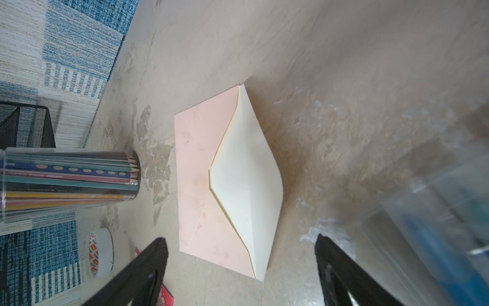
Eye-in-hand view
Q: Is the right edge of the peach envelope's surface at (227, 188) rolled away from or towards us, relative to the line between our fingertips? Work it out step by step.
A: Normal (right, down, forward): x=-0.59, y=-0.01, z=-0.80
Line between the fingertips: x=1.00, y=0.00, z=0.02
Result: towards
